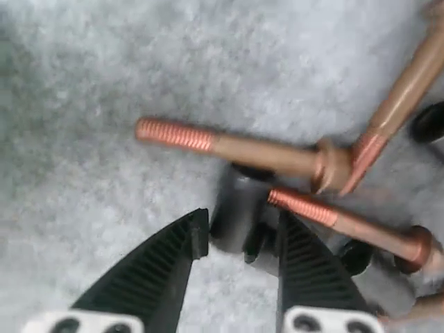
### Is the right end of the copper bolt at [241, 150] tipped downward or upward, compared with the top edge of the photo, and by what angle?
Down by 13°.

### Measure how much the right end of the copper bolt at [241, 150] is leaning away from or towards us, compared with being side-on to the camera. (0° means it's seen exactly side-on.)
Away by 7°.

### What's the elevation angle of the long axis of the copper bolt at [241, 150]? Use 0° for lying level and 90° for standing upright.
1°.

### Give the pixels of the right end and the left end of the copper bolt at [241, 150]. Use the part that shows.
[350, 174] and [135, 125]

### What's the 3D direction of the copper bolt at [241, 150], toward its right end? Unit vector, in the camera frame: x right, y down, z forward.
x=0.97, y=0.22, z=0.05

